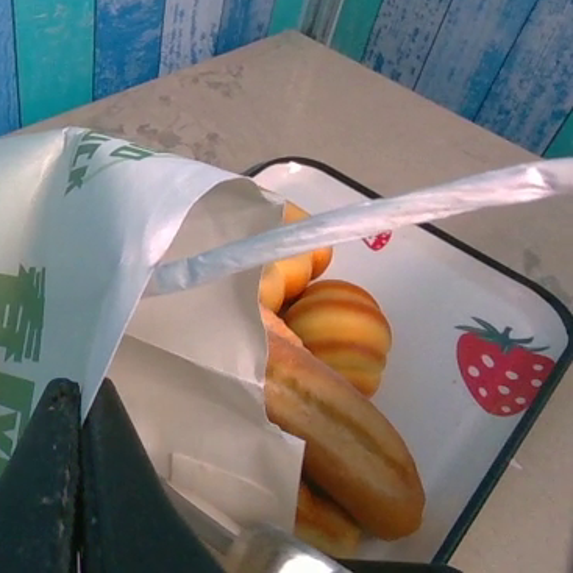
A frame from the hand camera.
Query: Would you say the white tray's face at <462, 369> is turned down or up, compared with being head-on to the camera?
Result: Up.
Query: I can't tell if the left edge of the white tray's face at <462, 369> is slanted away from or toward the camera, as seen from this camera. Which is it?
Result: Toward.
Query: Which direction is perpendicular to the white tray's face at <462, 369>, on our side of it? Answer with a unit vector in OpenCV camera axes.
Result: (0.23, -0.64, -0.73)
